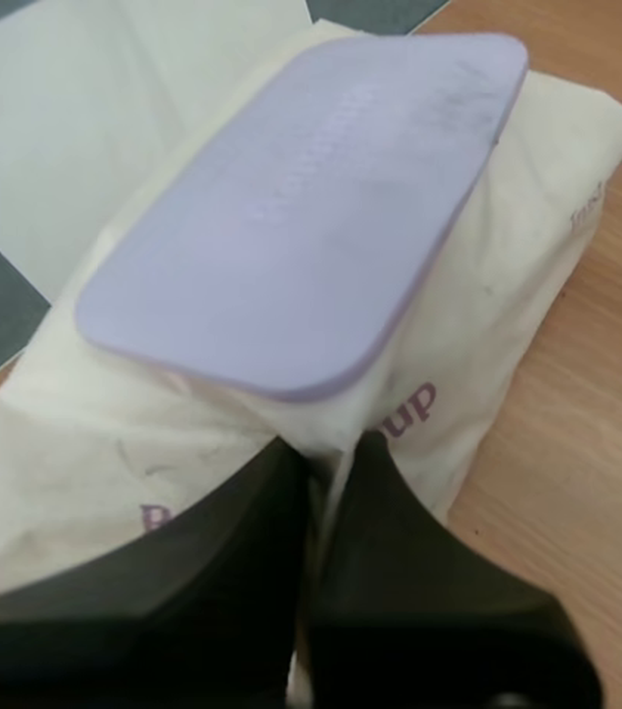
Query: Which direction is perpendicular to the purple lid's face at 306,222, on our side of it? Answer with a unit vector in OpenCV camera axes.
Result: (-0.24, -0.53, -0.81)
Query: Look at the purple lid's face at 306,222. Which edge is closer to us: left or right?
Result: The right edge
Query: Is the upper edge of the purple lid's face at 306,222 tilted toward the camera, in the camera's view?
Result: No
